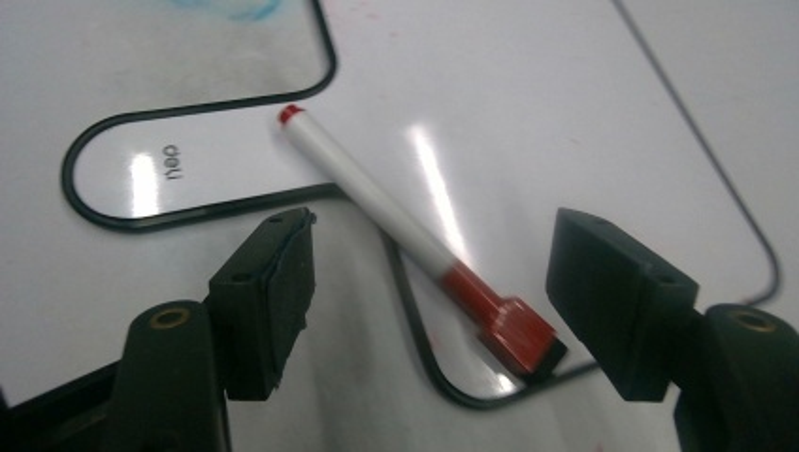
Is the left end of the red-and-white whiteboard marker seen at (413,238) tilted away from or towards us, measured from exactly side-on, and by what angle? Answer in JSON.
{"direction": "away", "degrees": 7}
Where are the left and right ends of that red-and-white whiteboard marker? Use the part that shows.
(282,111) and (551,370)
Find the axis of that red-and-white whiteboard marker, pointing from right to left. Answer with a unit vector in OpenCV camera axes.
(-0.71, -0.69, 0.14)
